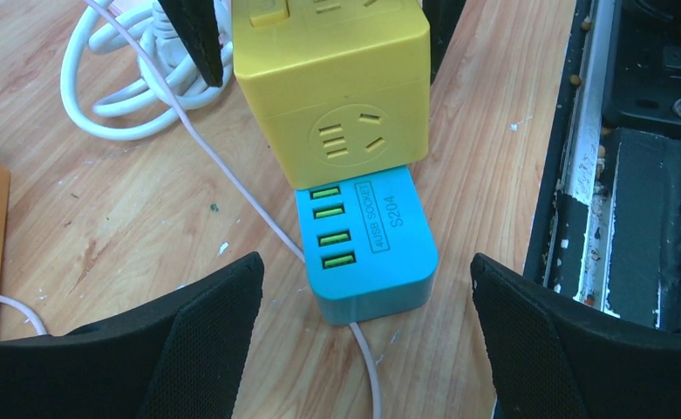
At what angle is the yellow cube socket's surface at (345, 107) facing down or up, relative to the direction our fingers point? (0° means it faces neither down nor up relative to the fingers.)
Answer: 7° down
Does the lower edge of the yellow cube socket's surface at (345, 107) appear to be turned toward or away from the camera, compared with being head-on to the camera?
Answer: away
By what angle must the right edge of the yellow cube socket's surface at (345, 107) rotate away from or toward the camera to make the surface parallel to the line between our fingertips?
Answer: turn it 13° toward the camera
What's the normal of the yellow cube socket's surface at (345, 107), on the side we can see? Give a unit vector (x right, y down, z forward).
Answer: (0.17, 0.82, -0.55)
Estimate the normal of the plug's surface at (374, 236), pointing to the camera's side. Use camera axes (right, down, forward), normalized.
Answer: (-0.12, -0.50, -0.86)
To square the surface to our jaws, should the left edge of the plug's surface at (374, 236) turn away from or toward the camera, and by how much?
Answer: turn it 4° toward the camera
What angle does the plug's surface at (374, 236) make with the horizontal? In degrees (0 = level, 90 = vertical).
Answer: 2°
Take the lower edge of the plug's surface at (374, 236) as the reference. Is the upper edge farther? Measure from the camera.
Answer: yes
